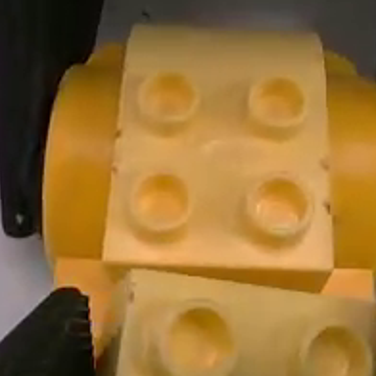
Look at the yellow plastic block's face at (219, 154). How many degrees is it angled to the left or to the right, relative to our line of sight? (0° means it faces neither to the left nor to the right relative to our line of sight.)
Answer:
Right by 3°.
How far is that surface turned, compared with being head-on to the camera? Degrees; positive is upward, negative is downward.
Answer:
26
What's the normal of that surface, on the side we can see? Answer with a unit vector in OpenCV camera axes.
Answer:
x=0.02, y=-0.39, z=-0.92
